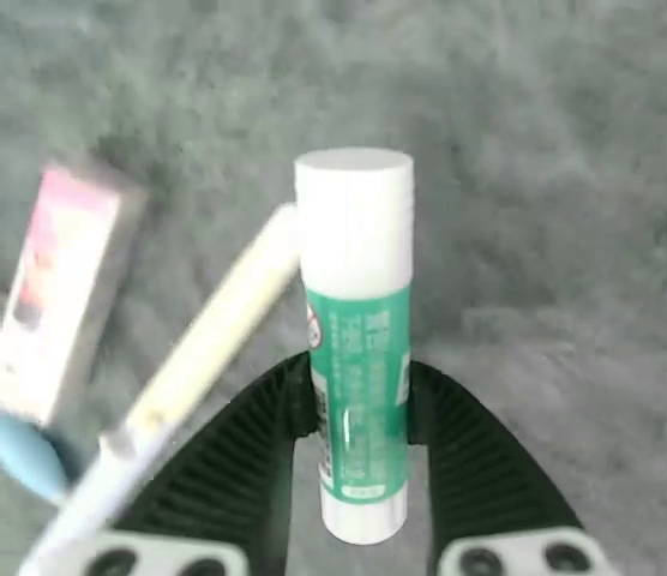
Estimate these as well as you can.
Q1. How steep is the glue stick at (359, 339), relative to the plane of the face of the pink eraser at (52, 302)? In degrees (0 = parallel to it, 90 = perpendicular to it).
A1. 6°

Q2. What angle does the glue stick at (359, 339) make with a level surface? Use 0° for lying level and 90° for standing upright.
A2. 5°

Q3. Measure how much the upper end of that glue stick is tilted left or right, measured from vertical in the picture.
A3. 2° left

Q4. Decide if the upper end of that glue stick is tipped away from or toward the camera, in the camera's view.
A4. toward

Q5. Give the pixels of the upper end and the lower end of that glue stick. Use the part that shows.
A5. (351, 149) and (367, 544)

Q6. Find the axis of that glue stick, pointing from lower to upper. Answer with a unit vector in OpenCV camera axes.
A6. (-0.06, -0.90, -0.42)

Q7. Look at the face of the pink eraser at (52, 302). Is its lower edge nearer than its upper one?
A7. nope

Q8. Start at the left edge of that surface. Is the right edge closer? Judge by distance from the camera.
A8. yep

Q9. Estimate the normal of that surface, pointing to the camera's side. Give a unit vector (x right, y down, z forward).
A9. (-0.11, 0.33, -0.94)

